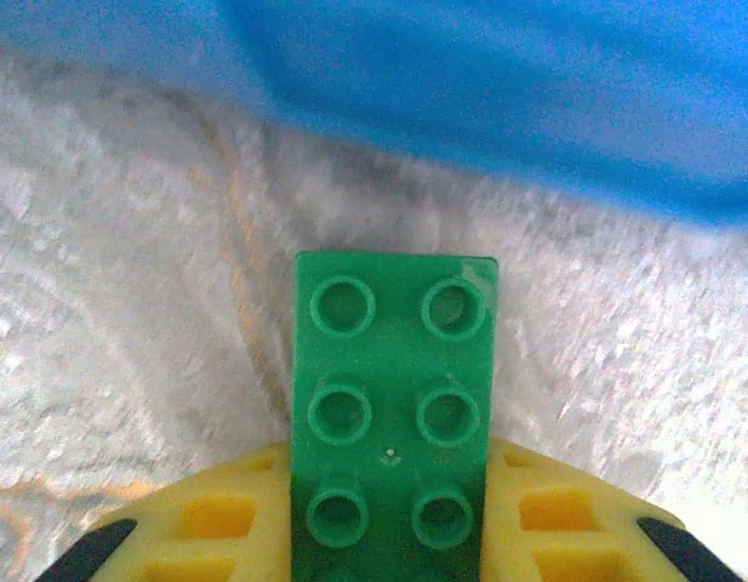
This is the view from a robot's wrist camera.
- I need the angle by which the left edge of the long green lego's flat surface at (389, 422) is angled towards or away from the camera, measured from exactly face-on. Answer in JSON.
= {"direction": "towards", "degrees": 3}
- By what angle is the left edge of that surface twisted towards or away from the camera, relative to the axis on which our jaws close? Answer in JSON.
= {"direction": "towards", "degrees": 2}
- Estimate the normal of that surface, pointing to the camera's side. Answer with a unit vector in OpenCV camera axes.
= x=0.03, y=0.05, z=-1.00
